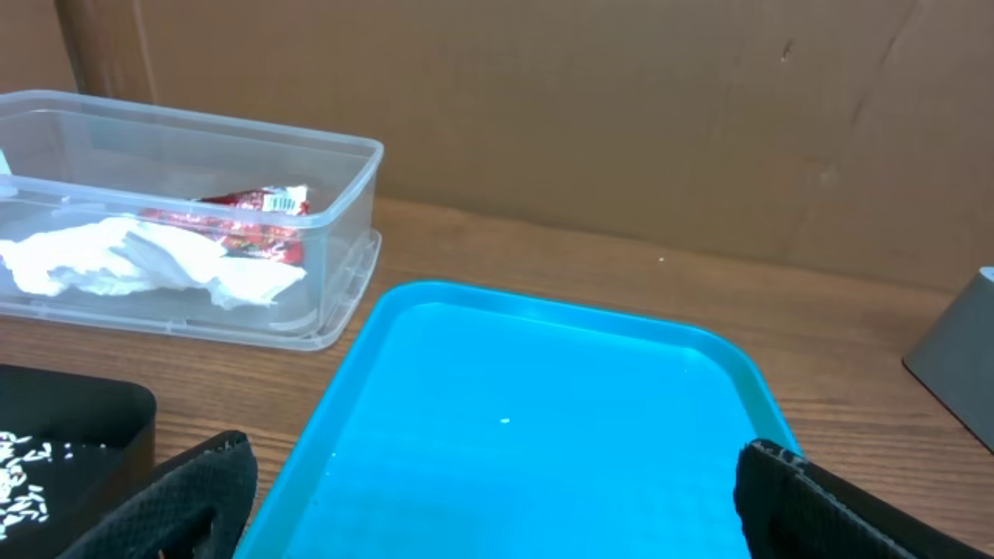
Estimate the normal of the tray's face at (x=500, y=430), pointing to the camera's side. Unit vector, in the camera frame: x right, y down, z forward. (0.15, -0.85, -0.51)
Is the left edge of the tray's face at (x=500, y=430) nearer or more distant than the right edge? Nearer
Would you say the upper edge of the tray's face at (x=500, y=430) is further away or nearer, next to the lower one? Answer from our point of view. Further away
